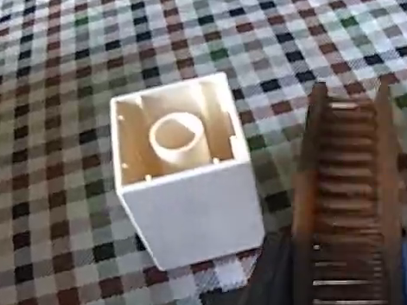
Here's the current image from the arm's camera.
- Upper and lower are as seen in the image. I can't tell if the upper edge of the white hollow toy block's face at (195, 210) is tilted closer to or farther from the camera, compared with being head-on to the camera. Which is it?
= Closer
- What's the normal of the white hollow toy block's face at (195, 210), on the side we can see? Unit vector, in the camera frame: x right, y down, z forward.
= x=0.15, y=0.74, z=-0.66
